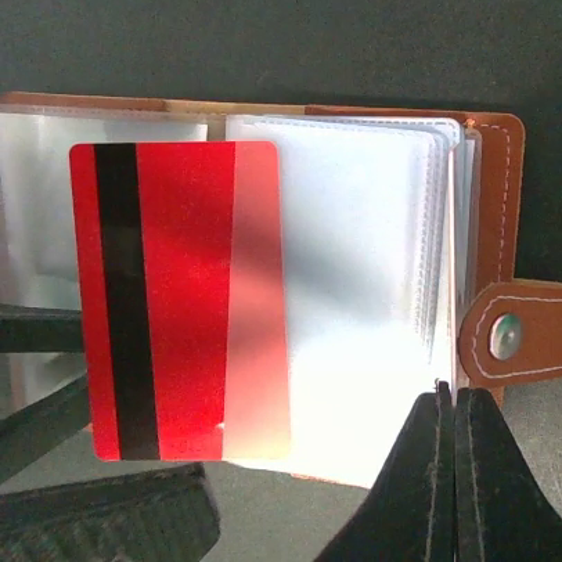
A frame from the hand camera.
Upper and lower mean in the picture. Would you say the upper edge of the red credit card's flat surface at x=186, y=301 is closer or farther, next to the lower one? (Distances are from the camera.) Closer.
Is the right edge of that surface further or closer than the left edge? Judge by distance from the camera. Closer.
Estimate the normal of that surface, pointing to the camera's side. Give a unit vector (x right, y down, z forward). (-0.22, 0.23, -0.95)
